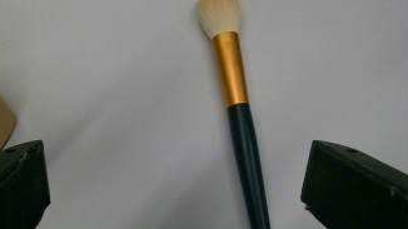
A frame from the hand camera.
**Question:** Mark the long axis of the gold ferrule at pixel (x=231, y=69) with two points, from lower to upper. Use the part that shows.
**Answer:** (x=238, y=104) and (x=224, y=33)

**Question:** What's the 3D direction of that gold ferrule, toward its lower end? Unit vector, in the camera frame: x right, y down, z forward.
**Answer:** x=0.16, y=0.93, z=-0.33

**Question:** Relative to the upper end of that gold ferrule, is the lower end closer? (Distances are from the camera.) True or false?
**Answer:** True.

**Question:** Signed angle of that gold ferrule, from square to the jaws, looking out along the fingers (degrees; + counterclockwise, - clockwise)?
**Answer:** 7

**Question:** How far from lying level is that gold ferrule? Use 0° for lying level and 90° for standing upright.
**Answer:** 1°.

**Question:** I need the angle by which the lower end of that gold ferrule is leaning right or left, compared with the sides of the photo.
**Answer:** 11° right.

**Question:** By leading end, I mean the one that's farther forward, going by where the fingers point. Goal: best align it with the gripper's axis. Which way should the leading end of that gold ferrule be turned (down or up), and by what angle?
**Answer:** Turn it 59° down.

